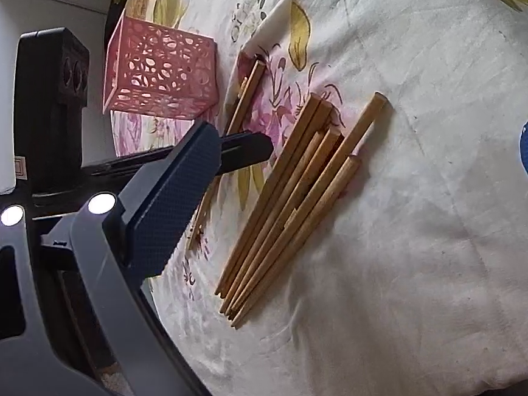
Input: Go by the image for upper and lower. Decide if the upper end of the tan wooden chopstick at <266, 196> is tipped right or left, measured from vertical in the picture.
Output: Right
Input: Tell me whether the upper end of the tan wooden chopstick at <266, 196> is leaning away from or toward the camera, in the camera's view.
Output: Toward
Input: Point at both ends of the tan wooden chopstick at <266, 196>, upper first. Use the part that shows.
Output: <317, 96> and <218, 295>
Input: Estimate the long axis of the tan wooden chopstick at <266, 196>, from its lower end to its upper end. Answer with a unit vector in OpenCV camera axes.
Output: x=0.35, y=-0.69, z=-0.63
